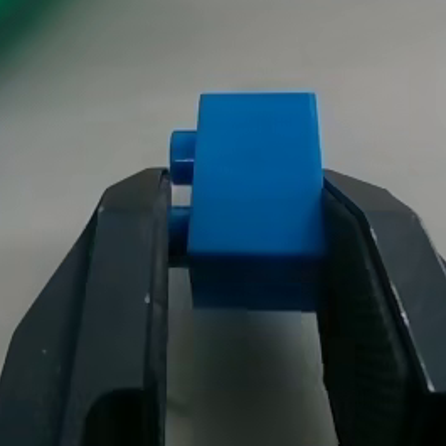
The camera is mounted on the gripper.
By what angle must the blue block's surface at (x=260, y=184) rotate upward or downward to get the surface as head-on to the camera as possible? Turn it down by 38 degrees.
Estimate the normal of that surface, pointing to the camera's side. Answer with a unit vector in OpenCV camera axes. x=-0.02, y=-0.58, z=-0.82
